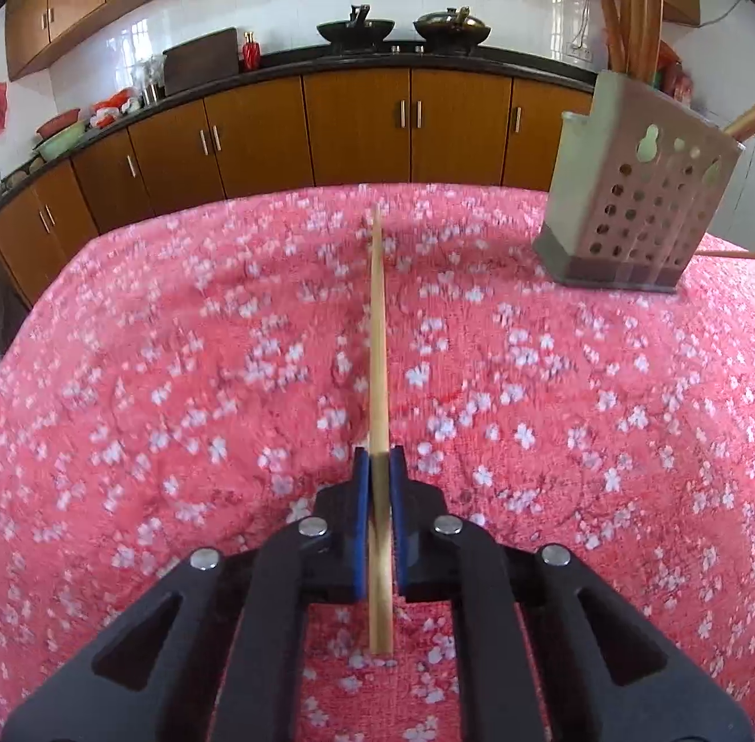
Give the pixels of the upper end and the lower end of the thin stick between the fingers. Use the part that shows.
(377, 208) and (382, 653)

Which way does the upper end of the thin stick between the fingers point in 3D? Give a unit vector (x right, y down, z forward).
x=-0.01, y=-0.79, z=0.61

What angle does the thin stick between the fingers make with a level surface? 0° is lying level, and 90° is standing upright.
0 deg.

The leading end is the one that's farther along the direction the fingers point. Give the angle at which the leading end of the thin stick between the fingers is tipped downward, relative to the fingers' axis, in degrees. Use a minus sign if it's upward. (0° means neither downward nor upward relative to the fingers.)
-37

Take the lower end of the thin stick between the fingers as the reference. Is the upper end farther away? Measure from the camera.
Yes.

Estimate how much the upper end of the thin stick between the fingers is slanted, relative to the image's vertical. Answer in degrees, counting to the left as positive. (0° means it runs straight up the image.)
1

